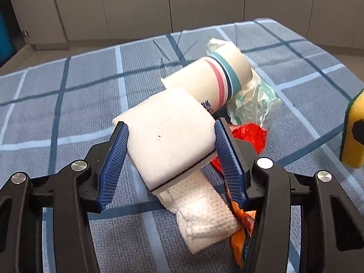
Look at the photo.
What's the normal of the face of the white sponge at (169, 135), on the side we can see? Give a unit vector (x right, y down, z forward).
[-0.03, -0.48, -0.88]
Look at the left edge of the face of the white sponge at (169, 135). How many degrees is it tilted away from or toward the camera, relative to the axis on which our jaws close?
5° away
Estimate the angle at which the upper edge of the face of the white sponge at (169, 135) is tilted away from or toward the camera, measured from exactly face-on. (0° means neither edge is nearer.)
29° away
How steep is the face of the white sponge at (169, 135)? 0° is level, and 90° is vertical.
7°
